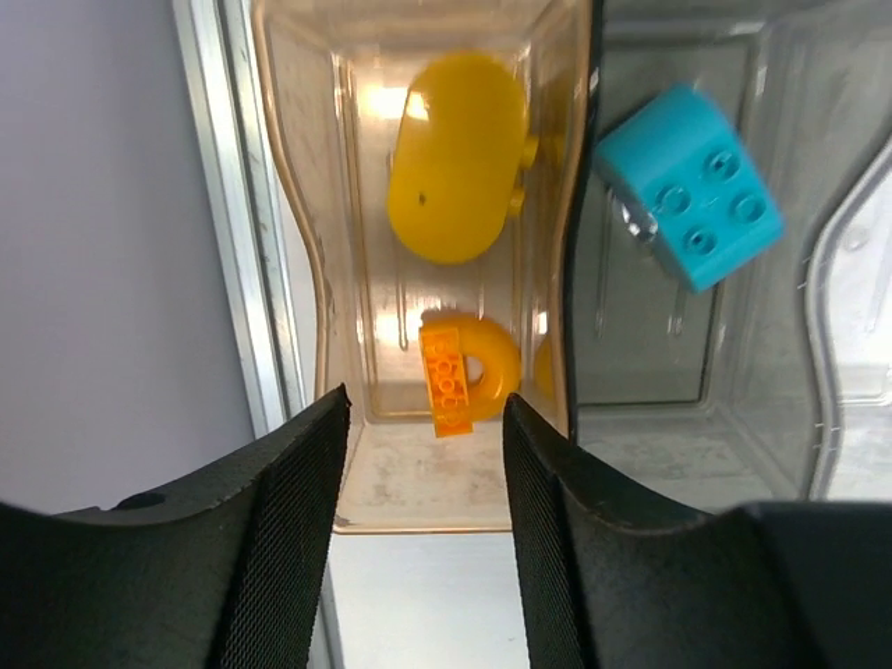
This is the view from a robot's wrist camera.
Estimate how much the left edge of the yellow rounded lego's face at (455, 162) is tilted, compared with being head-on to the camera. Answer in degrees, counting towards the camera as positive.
-6

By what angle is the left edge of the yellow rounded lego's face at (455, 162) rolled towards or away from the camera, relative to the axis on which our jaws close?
7 deg away

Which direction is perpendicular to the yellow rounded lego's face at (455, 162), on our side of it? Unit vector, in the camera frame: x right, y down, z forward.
[-0.12, 0.37, -0.92]

